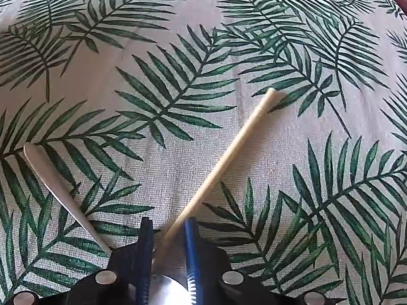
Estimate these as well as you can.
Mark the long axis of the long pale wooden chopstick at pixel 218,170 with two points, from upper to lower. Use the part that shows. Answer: 274,89 and 158,249
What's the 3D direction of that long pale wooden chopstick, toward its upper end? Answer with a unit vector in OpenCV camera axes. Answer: (0.56, -0.72, 0.41)
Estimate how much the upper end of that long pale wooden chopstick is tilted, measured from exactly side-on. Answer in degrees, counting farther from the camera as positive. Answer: 27
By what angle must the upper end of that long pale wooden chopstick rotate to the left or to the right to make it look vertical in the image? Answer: Turn it left by 36°
